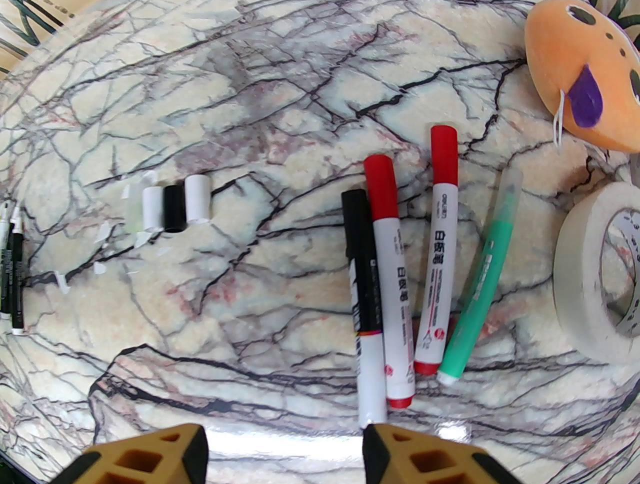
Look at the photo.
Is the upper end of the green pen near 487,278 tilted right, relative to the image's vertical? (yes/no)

yes

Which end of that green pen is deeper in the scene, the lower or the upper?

upper

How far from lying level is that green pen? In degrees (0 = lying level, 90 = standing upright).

1 deg

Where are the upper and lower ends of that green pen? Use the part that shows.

514,167 and 444,384

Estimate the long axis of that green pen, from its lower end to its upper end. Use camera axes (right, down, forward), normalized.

(0.38, -0.92, 0.10)

